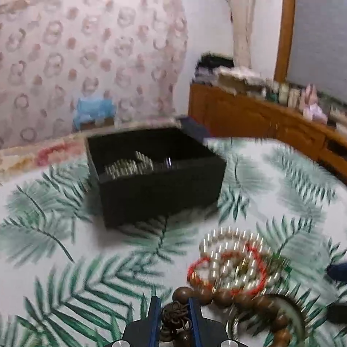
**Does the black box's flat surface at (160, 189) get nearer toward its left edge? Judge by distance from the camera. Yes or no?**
yes

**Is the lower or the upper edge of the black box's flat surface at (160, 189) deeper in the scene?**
lower

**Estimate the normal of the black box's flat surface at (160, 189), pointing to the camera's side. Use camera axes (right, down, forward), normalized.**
x=0.41, y=0.48, z=-0.78

